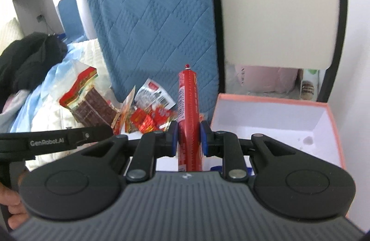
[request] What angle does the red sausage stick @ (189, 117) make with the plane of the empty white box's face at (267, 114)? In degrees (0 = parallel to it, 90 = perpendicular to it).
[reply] 72°
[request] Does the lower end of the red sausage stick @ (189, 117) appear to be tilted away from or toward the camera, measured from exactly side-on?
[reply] toward
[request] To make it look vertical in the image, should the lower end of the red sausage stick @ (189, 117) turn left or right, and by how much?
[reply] turn it left by 2°
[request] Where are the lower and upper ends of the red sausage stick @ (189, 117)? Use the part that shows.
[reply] (191, 171) and (187, 64)
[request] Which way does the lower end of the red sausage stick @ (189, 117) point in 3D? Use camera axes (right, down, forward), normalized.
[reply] [0.02, 0.86, -0.52]
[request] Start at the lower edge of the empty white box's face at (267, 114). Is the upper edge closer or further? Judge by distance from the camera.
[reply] closer
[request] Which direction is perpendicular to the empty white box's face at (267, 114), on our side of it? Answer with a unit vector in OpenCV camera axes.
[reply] [-0.25, 0.73, -0.64]
